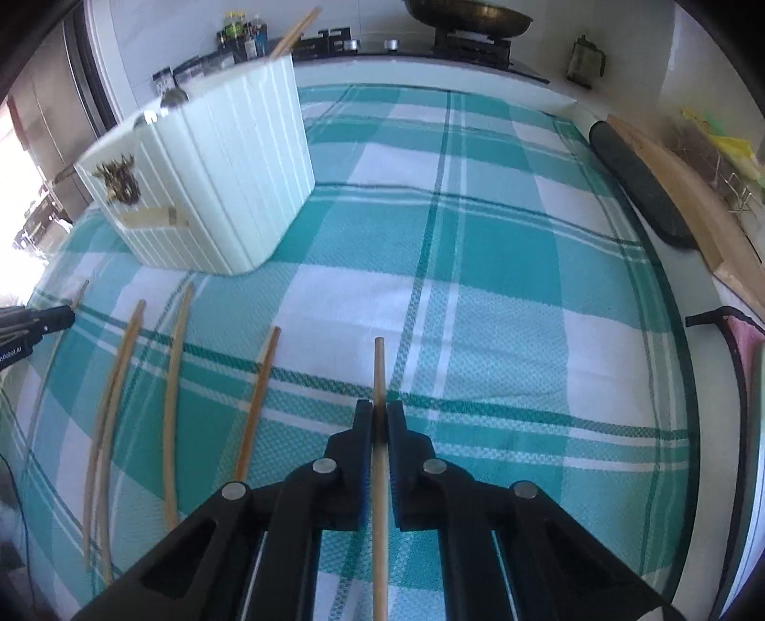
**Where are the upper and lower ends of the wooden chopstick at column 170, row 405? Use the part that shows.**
column 190, row 282 and column 174, row 529

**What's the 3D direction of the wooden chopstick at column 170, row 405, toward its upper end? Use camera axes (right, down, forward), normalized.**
[-0.17, -0.83, 0.54]

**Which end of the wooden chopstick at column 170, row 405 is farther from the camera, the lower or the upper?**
Upper.

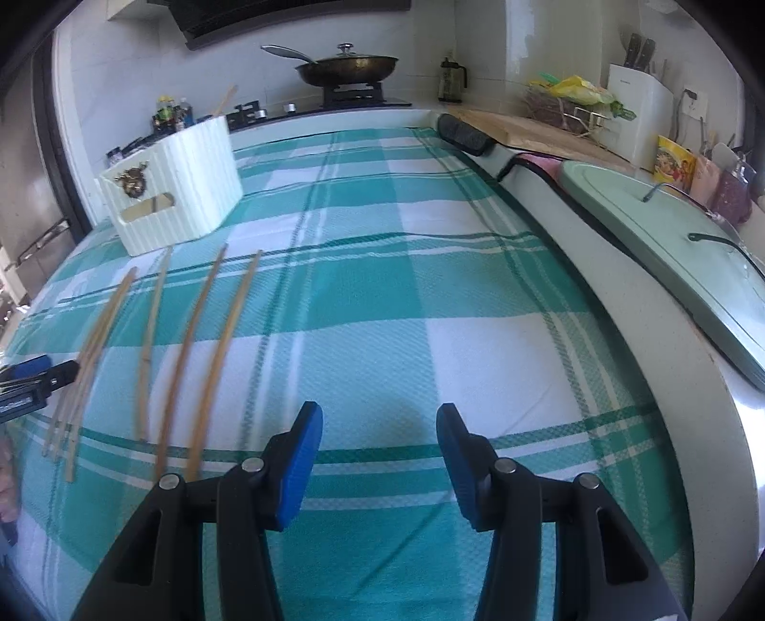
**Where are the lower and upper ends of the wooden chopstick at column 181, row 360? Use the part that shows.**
column 158, row 482 and column 225, row 244

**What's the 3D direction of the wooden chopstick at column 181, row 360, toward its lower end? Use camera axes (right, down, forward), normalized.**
[0.17, 0.69, -0.70]

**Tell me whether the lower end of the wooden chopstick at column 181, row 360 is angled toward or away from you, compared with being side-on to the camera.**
Toward.

